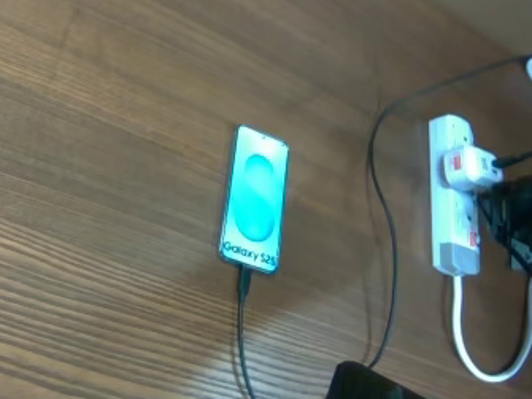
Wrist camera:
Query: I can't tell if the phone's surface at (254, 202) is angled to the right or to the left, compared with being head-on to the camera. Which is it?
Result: to the right
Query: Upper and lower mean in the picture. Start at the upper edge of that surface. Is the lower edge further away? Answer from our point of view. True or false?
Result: false
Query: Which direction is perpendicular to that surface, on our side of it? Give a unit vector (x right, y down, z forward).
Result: (0.66, -0.21, -0.72)
